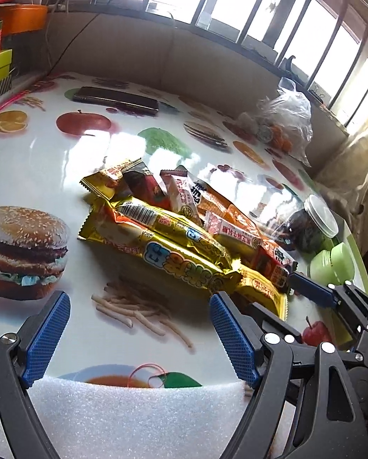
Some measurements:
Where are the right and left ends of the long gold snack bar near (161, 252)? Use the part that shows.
(234, 290) and (88, 214)
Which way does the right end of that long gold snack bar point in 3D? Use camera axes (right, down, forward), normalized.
[0.88, 0.47, 0.12]
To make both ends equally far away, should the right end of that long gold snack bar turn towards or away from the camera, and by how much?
turn it 5° towards the camera
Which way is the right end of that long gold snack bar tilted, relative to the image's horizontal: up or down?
down
